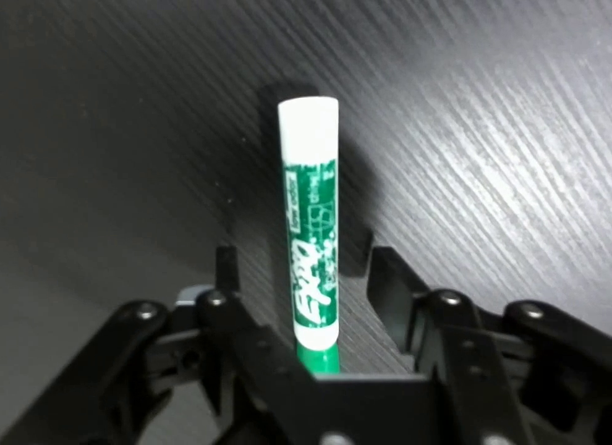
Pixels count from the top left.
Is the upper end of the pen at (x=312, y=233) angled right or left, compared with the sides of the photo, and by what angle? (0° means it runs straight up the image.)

Left by 2°.

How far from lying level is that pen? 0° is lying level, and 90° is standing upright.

1°.

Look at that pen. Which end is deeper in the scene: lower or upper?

Lower.

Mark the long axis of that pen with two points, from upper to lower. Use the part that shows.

(x=307, y=96) and (x=317, y=373)

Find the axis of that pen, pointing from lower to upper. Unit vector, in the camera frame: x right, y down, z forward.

x=-0.04, y=-0.90, z=-0.43

